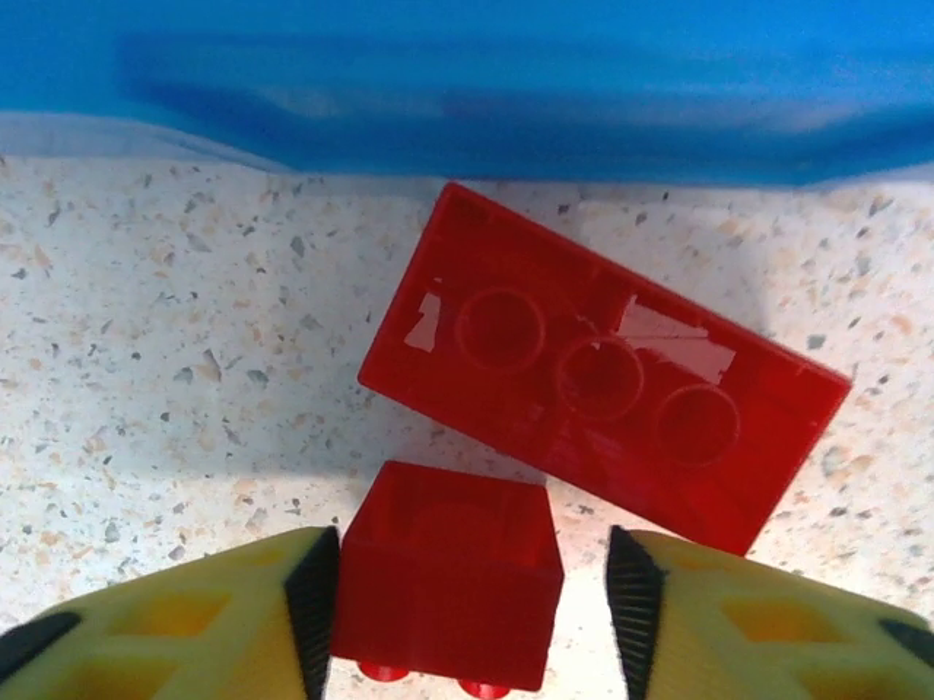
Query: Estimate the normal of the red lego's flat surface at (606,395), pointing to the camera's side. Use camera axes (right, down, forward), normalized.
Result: (-0.05, 0.21, -0.98)
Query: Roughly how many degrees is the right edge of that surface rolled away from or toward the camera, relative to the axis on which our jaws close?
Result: Toward by 2 degrees.
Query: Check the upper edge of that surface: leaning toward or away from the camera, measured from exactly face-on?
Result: Toward.
